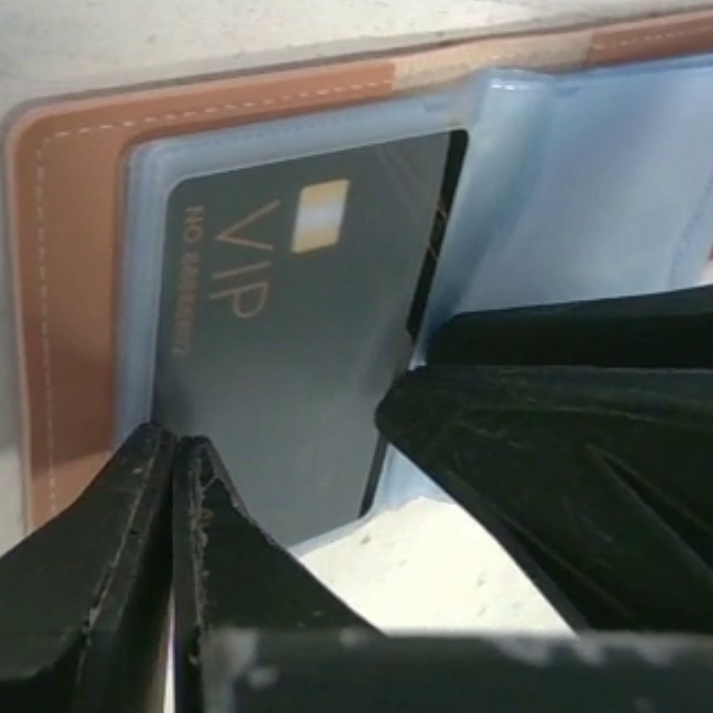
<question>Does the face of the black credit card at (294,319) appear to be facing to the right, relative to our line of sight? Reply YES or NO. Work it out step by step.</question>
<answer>Normal (right, down, forward): [0.59, 0.53, -0.61]
Result: YES</answer>
